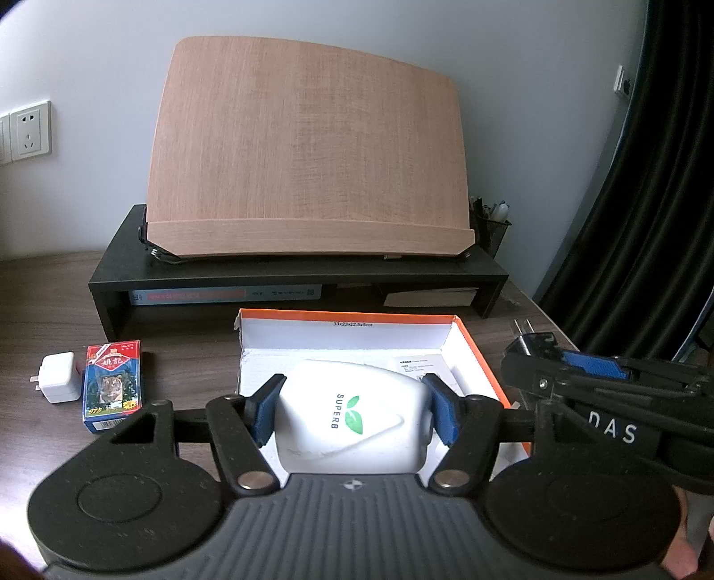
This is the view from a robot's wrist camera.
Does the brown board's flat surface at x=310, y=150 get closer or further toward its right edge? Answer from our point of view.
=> further
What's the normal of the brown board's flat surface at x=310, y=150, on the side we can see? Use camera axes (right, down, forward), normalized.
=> (0.37, 0.03, -0.93)
